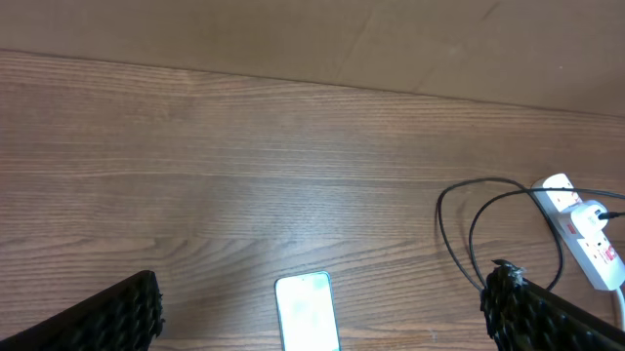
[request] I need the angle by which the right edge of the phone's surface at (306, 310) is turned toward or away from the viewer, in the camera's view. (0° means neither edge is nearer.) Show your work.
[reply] Normal (right, down, forward): x=0.20, y=-0.22, z=-0.96
Result: away by 10 degrees
